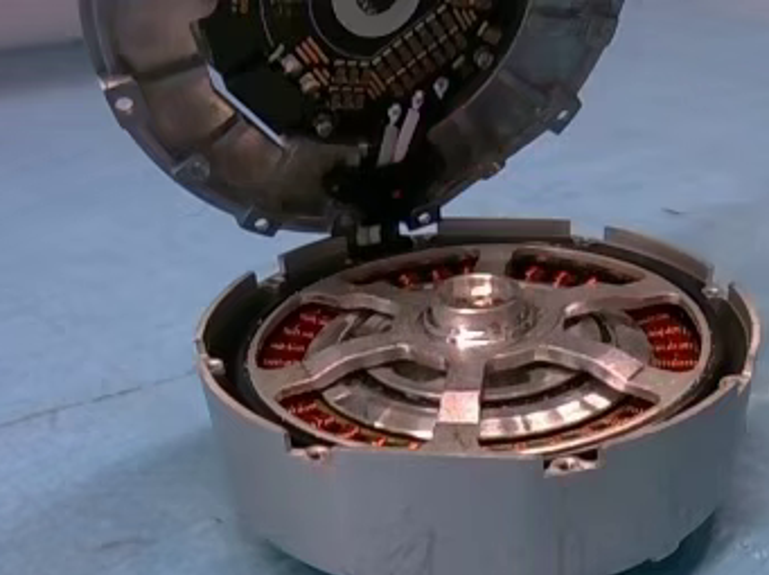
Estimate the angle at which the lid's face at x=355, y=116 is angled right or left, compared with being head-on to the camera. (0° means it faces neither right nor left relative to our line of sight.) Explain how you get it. Normal (right, down, forward): x=0.44, y=0.48, z=-0.76
Result: Right by 26 deg
